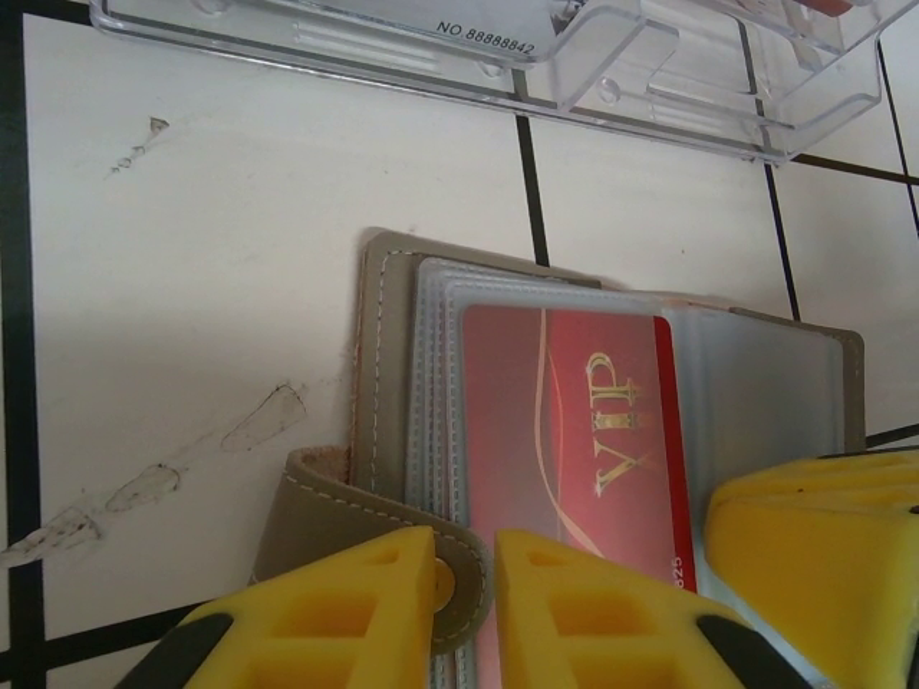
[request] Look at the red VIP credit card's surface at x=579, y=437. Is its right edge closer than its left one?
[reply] no
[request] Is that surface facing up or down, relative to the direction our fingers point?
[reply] up
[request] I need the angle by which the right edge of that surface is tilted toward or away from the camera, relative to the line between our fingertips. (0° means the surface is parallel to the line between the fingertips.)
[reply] away by 27 deg
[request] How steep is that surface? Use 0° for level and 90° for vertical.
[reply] 2 deg
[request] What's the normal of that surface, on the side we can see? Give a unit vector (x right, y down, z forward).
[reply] (0.45, -0.17, -0.88)
